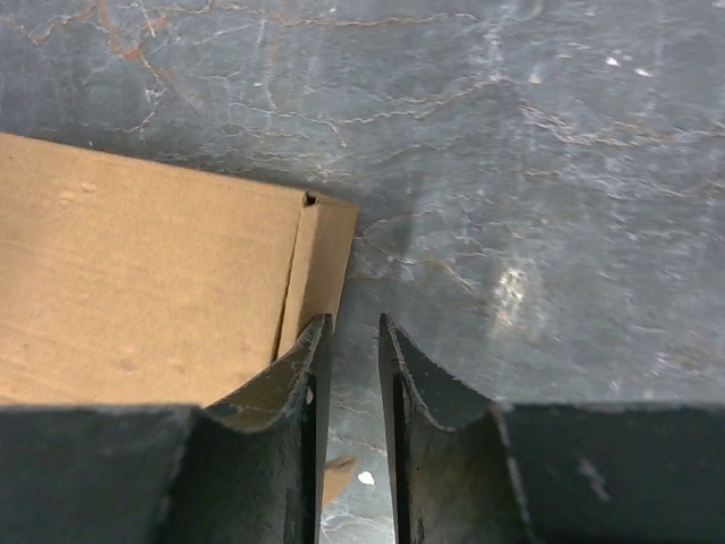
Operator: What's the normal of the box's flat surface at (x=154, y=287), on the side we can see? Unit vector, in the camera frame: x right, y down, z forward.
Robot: (-0.19, 0.07, -0.98)
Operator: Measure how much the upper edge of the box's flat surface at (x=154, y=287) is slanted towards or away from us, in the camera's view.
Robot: Towards by 7 degrees
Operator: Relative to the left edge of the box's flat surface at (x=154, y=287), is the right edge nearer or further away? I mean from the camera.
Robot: Nearer
